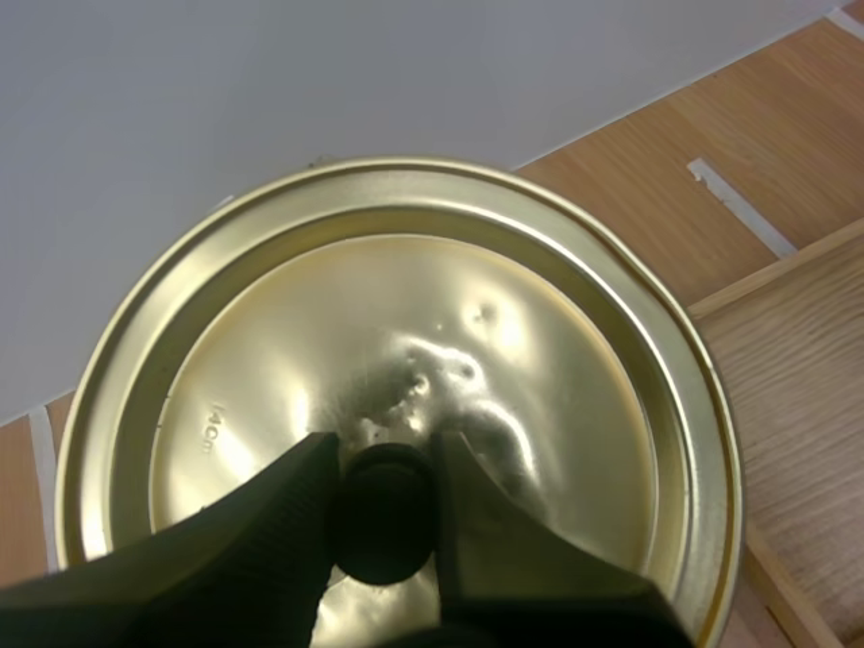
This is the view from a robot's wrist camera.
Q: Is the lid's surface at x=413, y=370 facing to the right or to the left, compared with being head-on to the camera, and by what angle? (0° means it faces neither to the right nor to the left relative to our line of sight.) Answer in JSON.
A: {"direction": "left", "degrees": 5}
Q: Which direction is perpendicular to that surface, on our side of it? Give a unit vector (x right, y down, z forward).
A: x=-0.06, y=-0.10, z=-0.99
